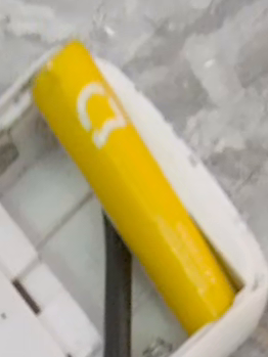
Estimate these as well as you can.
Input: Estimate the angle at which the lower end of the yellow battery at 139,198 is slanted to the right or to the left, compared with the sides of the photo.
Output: 32° right
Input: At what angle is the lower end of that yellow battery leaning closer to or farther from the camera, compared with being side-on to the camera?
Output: 10° closer
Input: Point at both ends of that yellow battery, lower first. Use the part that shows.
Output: 215,320 and 51,59
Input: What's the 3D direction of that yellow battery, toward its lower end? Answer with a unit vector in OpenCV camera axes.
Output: (0.60, 0.78, -0.19)
